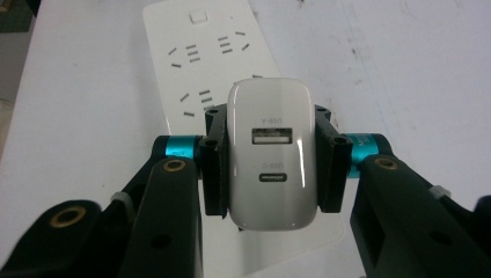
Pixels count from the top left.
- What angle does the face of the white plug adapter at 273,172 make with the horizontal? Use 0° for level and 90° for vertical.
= 18 degrees
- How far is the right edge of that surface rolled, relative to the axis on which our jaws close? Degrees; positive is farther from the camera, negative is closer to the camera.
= -2
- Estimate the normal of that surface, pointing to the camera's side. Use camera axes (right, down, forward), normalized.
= x=-0.03, y=-0.06, z=-1.00
